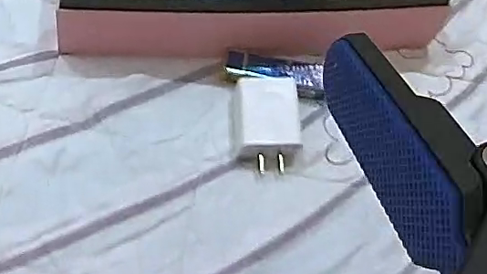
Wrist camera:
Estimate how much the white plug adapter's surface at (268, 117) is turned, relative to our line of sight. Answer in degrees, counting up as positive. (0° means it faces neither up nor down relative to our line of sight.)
29
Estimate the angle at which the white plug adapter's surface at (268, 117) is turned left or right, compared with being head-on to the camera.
15 degrees right
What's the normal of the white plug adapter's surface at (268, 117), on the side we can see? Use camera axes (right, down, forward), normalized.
[0.20, -0.43, -0.88]
